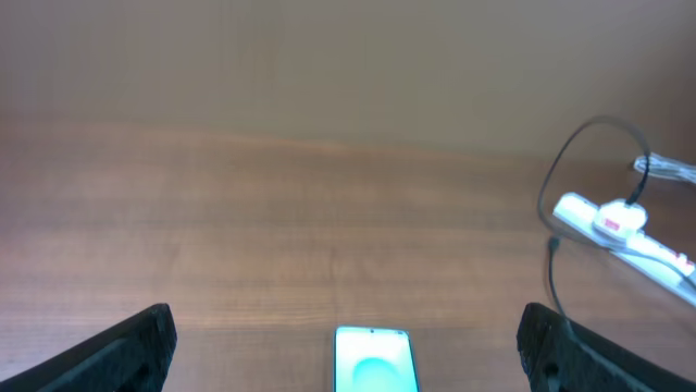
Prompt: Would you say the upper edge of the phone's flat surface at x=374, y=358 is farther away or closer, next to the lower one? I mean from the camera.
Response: farther away

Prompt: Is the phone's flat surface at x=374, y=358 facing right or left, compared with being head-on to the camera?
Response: right

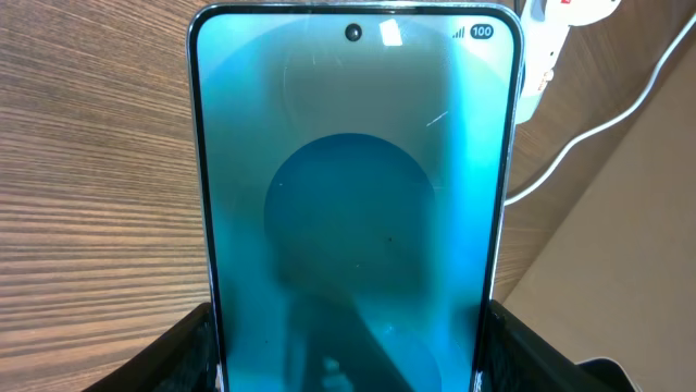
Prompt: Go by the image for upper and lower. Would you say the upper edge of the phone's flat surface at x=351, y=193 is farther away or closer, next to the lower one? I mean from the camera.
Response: closer

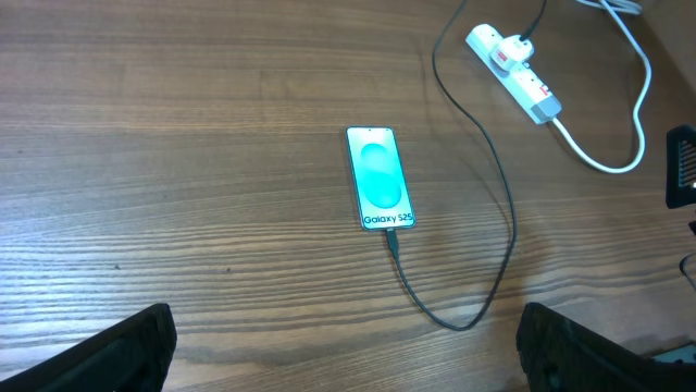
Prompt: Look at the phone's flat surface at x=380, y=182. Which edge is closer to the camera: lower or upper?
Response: lower

